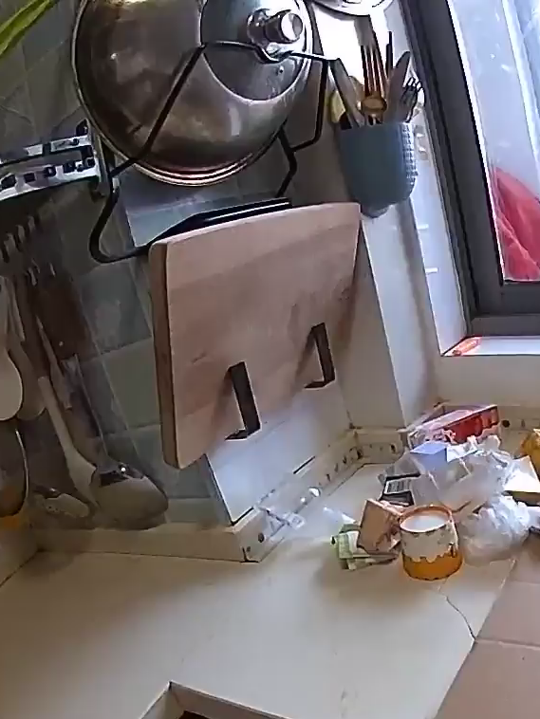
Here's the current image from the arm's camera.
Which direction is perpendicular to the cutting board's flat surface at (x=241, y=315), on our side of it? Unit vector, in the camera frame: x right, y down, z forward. x=0.79, y=0.23, z=-0.56
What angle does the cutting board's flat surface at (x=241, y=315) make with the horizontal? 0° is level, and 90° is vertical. 69°
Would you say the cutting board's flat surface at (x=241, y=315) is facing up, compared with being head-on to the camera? no
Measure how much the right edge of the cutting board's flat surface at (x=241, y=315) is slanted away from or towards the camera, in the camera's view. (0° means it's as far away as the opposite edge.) 51° away
